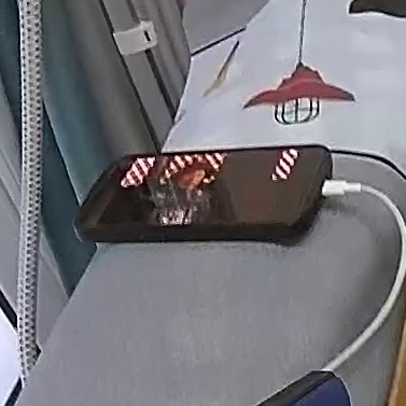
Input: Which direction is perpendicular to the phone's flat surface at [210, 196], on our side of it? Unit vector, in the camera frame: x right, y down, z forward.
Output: (-0.31, -0.78, -0.55)
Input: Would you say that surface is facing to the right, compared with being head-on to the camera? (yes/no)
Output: No
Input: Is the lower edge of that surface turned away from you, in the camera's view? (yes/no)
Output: No
